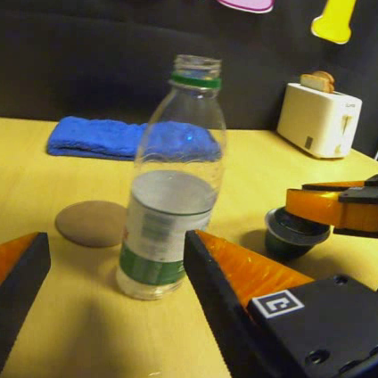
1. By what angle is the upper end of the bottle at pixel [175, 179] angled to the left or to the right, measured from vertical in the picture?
to the right by 15°
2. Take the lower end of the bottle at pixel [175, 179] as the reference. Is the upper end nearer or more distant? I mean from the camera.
nearer
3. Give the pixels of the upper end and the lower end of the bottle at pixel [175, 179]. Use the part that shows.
[201, 56] and [138, 298]
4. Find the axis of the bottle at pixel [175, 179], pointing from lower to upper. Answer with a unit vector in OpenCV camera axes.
x=0.21, y=-0.88, z=-0.43
